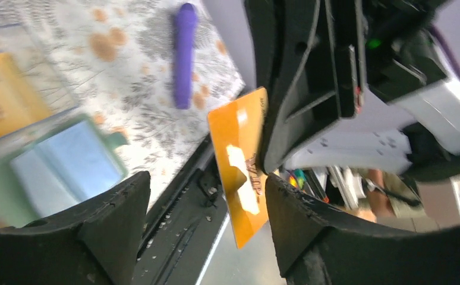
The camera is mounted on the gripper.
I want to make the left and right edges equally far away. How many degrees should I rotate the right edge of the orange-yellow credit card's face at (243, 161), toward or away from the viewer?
turn it 48 deg toward the viewer
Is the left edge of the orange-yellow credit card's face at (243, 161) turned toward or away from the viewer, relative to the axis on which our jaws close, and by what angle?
40 deg toward
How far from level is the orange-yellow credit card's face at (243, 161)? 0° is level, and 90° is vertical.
22 deg
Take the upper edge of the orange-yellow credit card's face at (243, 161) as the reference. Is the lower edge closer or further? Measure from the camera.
further
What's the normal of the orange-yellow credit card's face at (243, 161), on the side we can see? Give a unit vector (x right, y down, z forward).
[0.70, 0.09, -0.70]
